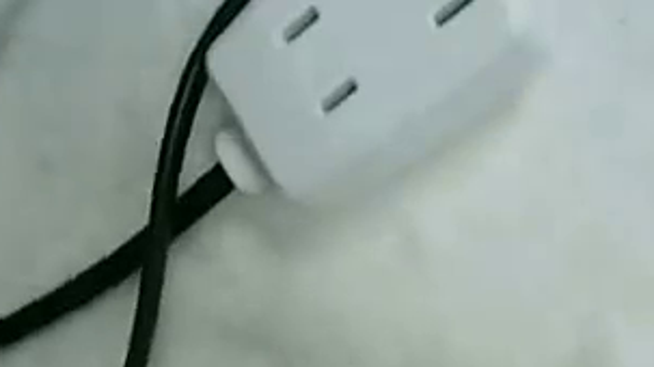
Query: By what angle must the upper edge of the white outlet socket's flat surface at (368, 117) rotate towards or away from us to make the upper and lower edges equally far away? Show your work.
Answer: Normal (right, down, forward): (-0.37, -0.02, -0.93)
Result: Turn it towards us by 5°
